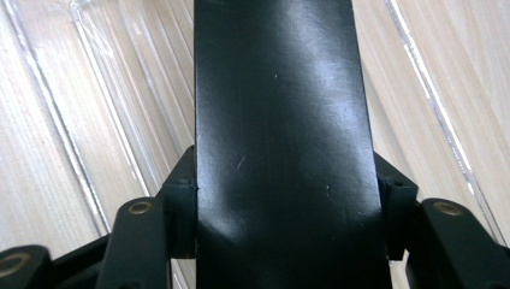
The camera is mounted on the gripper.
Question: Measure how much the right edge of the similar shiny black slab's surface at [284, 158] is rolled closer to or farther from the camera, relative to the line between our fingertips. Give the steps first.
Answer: Normal (right, down, forward): (0.02, -0.17, -0.98)
Line between the fingertips: (1.00, 0.01, 0.01)
Result: farther from the camera by 1°

